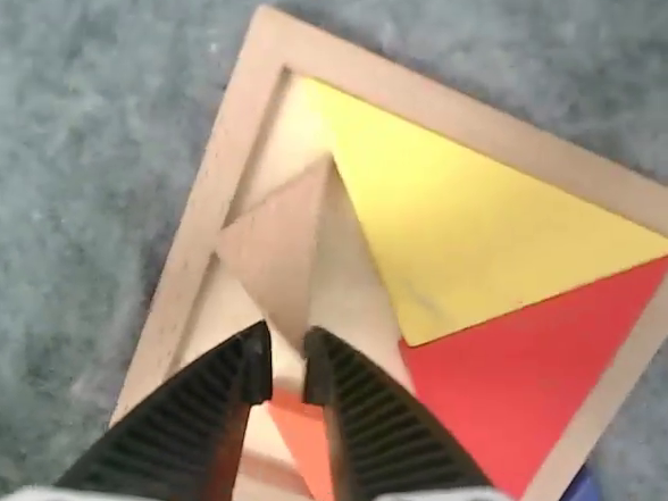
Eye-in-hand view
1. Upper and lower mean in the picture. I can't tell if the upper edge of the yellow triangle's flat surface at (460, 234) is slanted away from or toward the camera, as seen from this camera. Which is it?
Toward
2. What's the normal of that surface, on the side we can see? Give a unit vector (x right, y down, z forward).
[0.02, 0.24, -0.97]
